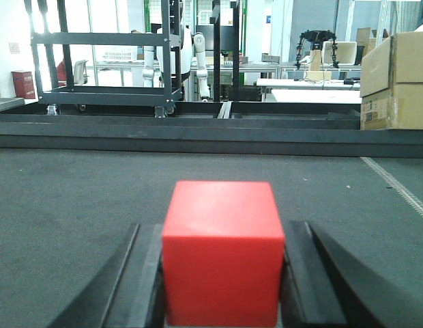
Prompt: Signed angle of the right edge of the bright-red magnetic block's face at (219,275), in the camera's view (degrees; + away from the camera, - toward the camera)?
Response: -1

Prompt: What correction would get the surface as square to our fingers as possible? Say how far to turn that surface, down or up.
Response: 0 deg

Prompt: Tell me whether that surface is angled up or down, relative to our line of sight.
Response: down

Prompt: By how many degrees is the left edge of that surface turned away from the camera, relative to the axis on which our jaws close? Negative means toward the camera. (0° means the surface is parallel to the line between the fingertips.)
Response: 1

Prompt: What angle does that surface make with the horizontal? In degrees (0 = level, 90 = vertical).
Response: 89 deg

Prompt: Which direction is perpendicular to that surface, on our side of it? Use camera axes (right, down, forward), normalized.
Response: (-0.03, 0.39, -0.92)

